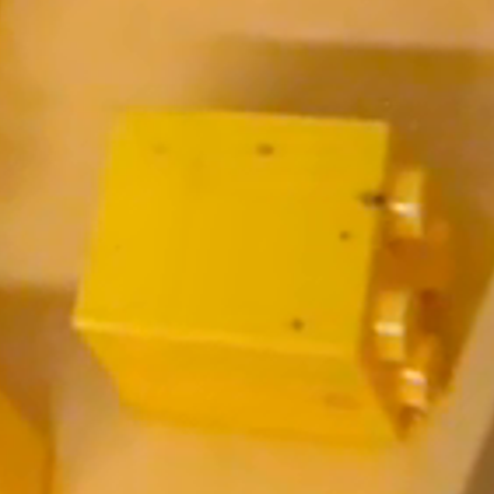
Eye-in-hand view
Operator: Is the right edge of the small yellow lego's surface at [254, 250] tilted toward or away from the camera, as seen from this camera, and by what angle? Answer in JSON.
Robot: {"direction": "toward", "degrees": 14}
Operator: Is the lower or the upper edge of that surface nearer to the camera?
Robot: Lower
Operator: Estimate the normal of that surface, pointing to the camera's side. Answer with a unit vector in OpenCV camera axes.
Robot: [-0.22, -0.38, -0.90]
